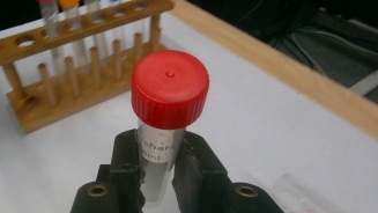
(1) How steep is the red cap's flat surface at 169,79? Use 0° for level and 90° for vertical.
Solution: 12°
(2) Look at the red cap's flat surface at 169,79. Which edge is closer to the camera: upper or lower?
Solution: lower
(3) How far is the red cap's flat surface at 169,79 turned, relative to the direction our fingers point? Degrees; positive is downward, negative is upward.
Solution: -42
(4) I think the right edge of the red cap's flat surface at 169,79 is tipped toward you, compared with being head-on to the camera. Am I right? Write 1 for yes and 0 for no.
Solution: 0
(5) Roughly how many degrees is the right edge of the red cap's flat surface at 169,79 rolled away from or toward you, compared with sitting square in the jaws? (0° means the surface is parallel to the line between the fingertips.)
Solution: 0°
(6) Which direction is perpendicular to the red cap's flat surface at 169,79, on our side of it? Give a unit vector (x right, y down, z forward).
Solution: x=0.20, y=-0.53, z=-0.82
